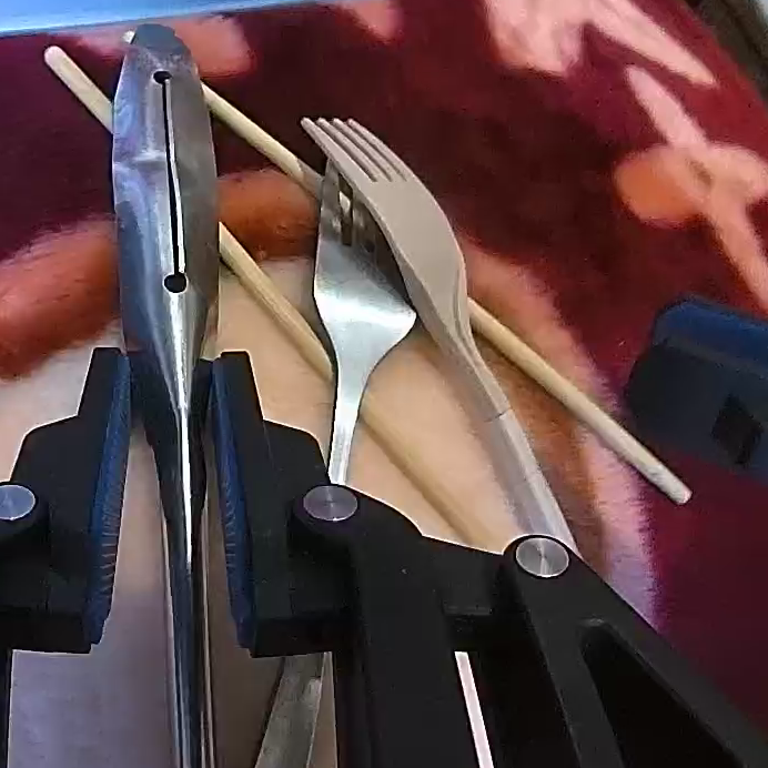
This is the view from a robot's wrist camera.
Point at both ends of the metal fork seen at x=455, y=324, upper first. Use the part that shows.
x=340, y=98 and x=551, y=555
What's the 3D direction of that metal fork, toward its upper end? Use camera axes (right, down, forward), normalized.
[-0.42, -0.91, -0.03]
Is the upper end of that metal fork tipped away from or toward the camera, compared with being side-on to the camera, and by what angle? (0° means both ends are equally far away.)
0°.
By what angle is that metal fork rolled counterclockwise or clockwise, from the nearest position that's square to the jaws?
Counterclockwise by 27°.
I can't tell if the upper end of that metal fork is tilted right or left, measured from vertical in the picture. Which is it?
Left.
